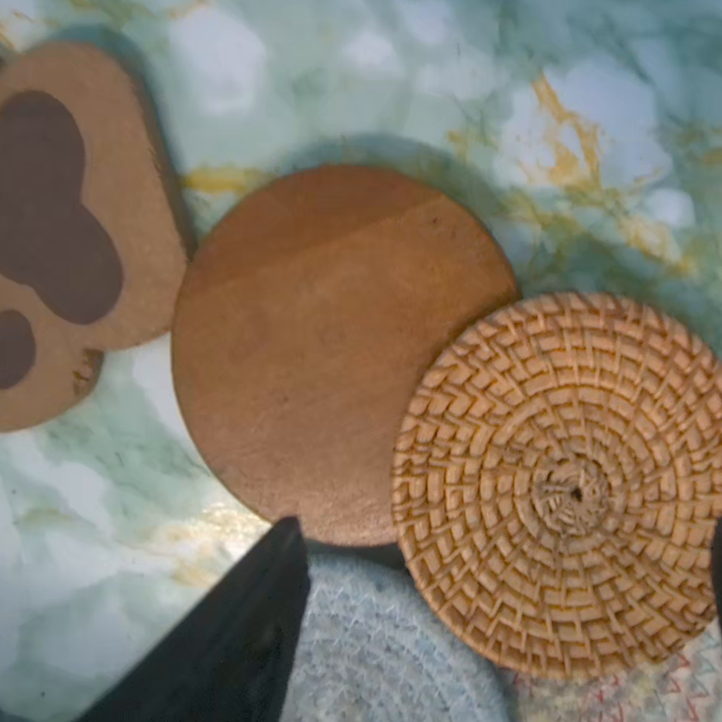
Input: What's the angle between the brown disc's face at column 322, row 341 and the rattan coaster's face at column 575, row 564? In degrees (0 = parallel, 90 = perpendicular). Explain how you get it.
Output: Normal (right, down, forward): [-0.28, 0.27, -0.92]
Other normal: [-0.28, 0.25, -0.93]
Result: 1°
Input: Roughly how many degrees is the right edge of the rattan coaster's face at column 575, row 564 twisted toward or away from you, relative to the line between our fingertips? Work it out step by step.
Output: Normal (right, down, forward): [-0.28, 0.25, -0.93]
Line between the fingertips: [0.97, 0.03, -0.25]
Result: 2° toward
